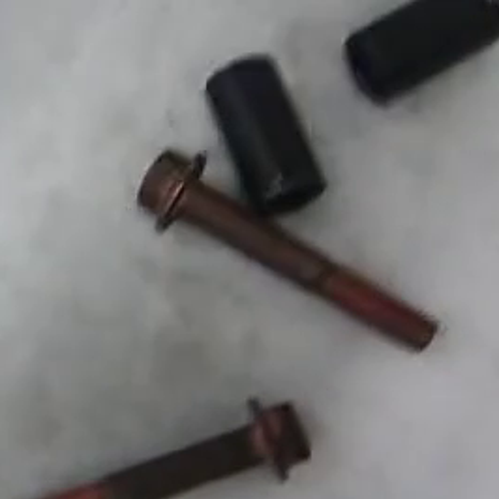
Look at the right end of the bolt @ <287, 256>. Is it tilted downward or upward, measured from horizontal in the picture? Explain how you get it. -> Ends: right <431, 340>; left <145, 174>
Result: Down.
